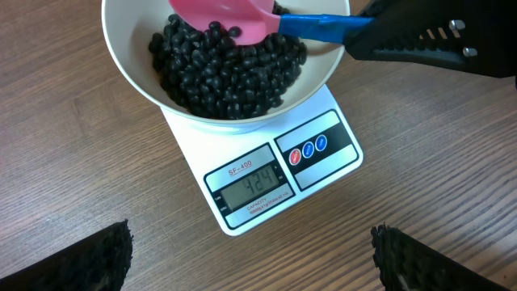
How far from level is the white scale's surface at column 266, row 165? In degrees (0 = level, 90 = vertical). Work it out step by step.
Normal (right, down, forward): (0.10, -0.09, -0.99)
Up: (0.06, -0.18, -0.98)
Result: 6°
